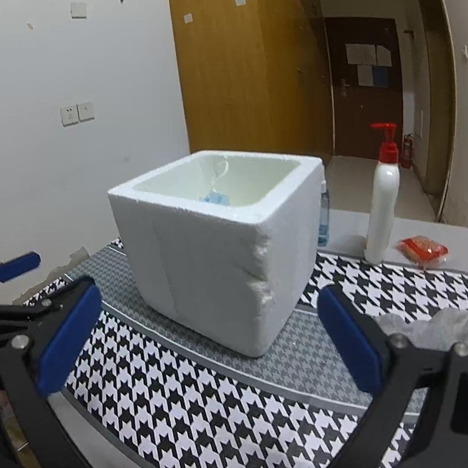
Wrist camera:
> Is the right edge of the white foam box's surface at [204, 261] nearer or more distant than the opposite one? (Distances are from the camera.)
Nearer.
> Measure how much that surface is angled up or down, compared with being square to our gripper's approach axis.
Down by 15 degrees.
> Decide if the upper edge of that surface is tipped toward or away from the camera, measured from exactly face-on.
Toward.
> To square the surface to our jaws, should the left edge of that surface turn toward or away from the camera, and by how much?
Turn it toward the camera by 35 degrees.
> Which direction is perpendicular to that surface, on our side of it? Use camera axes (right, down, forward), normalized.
x=-0.50, y=0.47, z=-0.73
